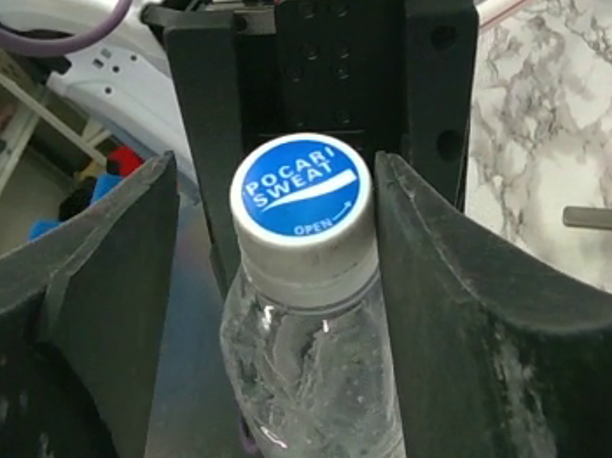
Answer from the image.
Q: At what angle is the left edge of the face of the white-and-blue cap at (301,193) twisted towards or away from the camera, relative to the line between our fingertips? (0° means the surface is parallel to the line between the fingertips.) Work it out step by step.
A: Normal (right, down, forward): x=-0.17, y=-0.56, z=-0.81
Line between the fingertips: x=1.00, y=-0.01, z=-0.01
Result: 9° away
